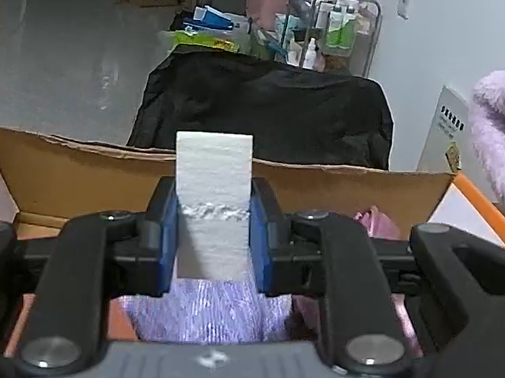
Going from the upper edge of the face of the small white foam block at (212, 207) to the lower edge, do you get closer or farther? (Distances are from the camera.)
Farther.

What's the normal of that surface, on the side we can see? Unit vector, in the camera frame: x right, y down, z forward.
[0.06, 0.16, -0.98]

